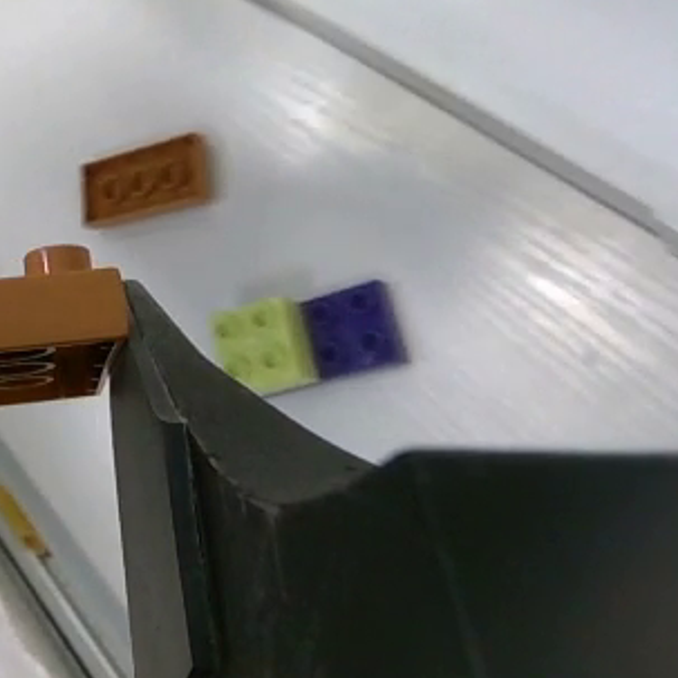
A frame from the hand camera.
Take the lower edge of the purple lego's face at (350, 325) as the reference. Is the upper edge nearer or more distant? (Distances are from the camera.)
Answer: More distant.
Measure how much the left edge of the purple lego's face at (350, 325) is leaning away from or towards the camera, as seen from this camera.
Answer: 19 degrees away.
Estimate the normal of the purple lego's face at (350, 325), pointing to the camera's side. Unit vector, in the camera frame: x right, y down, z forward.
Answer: x=-0.33, y=-0.15, z=-0.93
